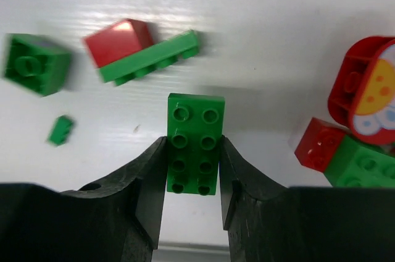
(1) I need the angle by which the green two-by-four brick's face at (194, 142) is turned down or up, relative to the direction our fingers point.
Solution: up by 31°
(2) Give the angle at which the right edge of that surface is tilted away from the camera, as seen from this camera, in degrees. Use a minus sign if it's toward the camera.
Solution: -3
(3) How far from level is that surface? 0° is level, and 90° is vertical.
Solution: 4°
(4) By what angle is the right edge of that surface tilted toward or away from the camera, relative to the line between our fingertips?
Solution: toward by 1°
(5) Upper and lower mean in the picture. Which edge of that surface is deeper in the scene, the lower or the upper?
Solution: lower
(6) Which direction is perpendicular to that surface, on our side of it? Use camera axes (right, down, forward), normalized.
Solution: [-0.04, 0.40, -0.92]
